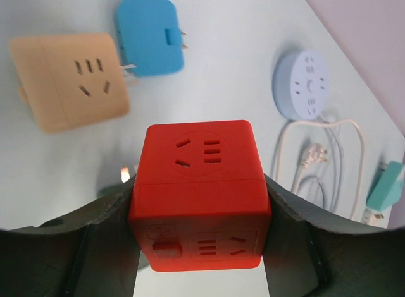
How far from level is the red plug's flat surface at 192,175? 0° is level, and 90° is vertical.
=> 61°
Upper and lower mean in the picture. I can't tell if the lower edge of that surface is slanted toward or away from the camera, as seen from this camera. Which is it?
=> Toward the camera
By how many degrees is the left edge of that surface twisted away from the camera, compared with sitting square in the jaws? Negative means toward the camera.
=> 2
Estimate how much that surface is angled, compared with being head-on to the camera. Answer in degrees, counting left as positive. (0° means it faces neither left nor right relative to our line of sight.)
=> 6
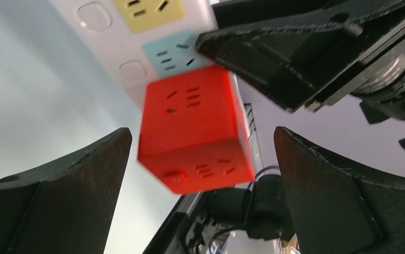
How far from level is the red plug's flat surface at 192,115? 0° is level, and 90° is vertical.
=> 81°
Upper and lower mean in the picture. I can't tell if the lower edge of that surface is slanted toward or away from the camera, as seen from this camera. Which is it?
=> Toward the camera
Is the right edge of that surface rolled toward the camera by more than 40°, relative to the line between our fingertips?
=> No
